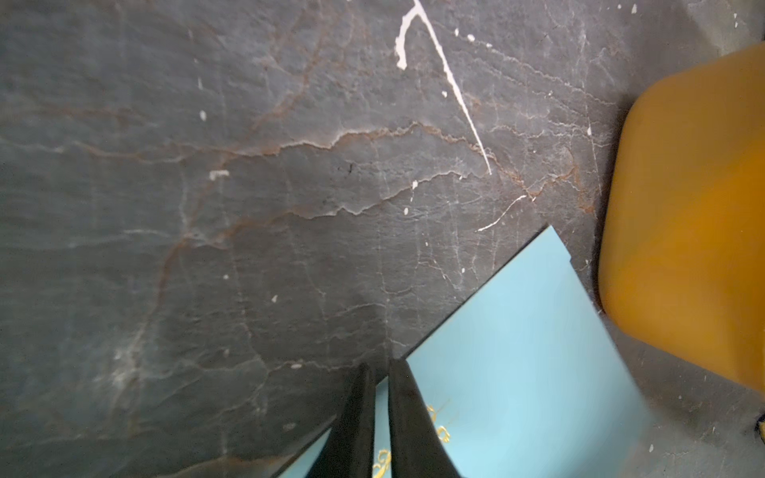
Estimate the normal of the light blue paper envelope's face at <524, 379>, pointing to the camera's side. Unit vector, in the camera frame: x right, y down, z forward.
(0.44, 0.10, -0.89)
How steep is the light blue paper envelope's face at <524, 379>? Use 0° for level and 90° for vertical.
1°
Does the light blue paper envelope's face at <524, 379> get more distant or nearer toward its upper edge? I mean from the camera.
Nearer
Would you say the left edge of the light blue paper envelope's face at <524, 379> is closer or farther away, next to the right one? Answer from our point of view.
Closer
